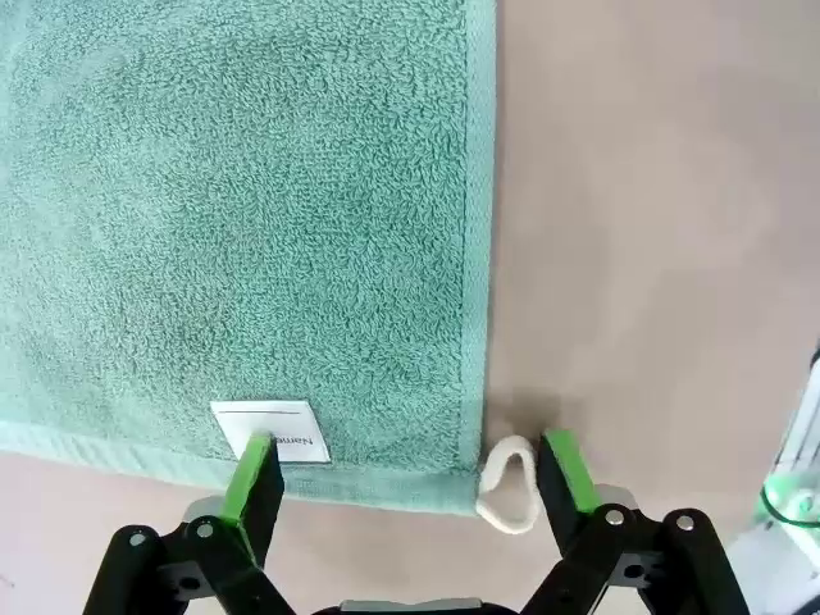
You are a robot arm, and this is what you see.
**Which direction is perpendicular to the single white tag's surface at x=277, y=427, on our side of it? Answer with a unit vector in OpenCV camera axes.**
x=-0.05, y=0.32, z=-0.95

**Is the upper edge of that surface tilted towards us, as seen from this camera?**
yes

